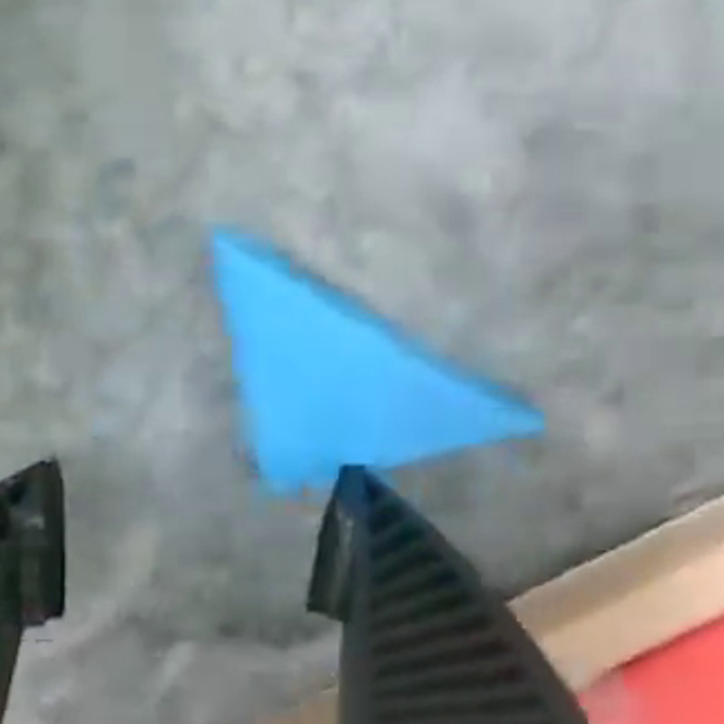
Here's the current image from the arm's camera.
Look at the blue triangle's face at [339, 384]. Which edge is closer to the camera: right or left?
Left
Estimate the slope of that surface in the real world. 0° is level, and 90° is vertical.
4 degrees
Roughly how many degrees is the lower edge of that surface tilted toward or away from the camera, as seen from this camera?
Away by 22 degrees
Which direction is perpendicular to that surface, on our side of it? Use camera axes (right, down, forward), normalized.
(0.25, 0.34, -0.91)
